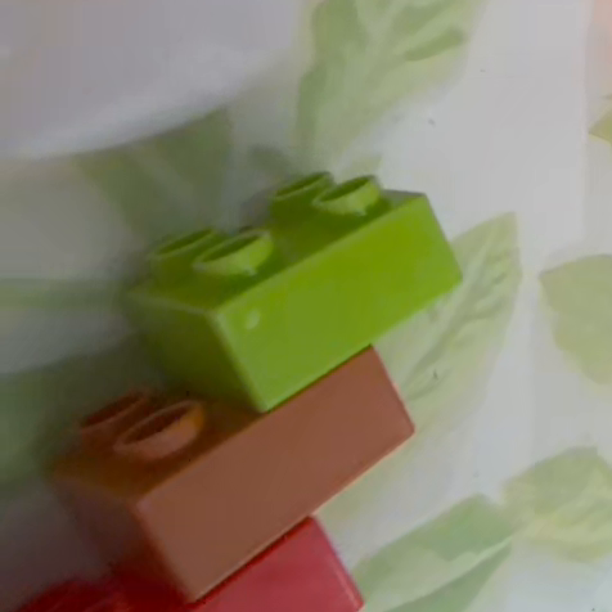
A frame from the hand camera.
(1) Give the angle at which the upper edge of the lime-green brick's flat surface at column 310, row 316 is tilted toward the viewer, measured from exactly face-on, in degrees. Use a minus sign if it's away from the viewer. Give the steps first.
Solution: Normal (right, down, forward): (0.44, 0.11, -0.89)
Result: 7
